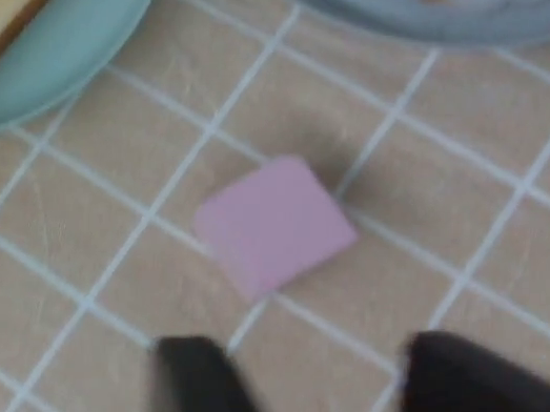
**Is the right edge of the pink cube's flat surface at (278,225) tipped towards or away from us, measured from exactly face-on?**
away

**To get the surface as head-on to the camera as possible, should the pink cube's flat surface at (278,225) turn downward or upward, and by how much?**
turn it 12 degrees down

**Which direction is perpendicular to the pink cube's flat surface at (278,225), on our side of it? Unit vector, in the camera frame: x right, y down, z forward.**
[0.16, -0.23, -0.96]

